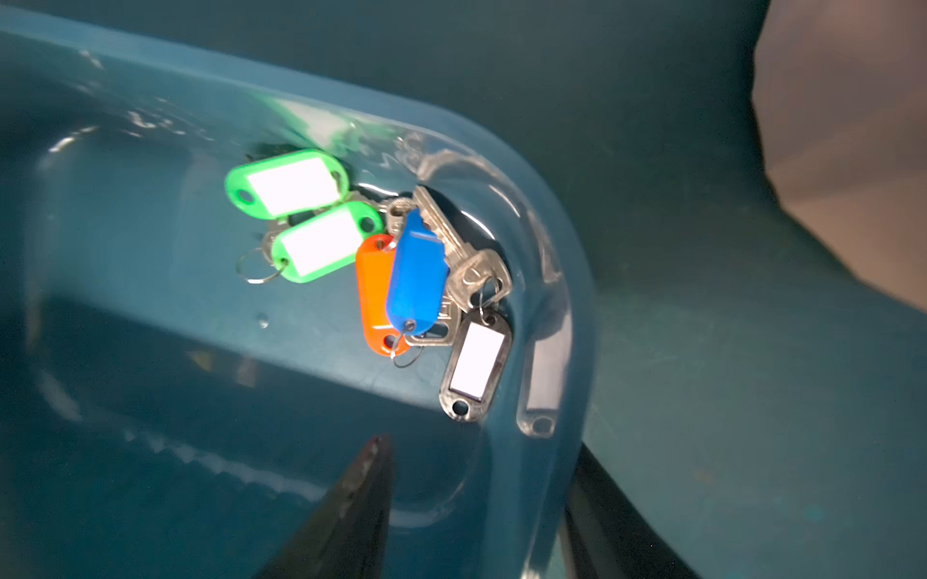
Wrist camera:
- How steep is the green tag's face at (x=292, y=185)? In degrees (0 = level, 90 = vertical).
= 28°
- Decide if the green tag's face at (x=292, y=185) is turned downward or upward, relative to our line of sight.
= down
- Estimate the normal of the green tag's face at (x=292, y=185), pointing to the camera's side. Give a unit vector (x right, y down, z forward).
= x=0.06, y=0.63, z=-0.77
